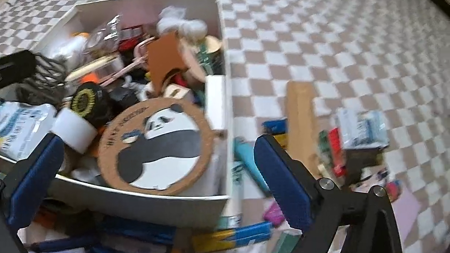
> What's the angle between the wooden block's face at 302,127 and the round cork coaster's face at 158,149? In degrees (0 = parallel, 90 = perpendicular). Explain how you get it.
Normal (right, down, forward): x=0.09, y=-0.63, z=-0.77
Other normal: x=-0.05, y=-0.54, z=-0.84
Result: 10°
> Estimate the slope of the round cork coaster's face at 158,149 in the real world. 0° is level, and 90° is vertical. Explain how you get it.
Normal (right, down, forward): x=-0.05, y=-0.54, z=-0.84
Up: x=0.11, y=-0.56, z=-0.82
Result: 10°
